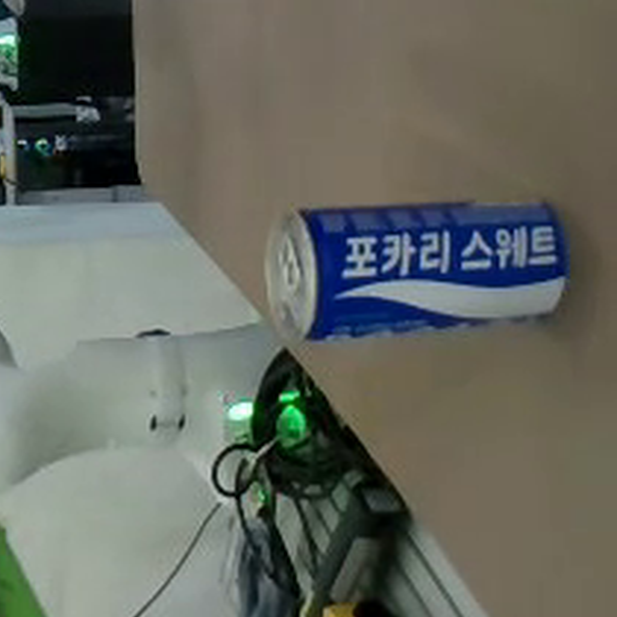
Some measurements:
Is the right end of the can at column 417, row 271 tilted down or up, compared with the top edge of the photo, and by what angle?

up by 4°

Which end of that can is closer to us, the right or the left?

left

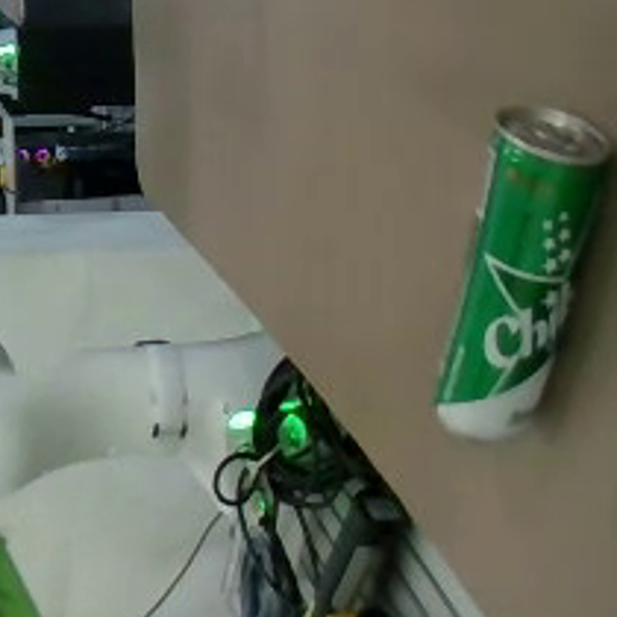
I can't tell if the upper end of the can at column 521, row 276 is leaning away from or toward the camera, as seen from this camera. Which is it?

toward

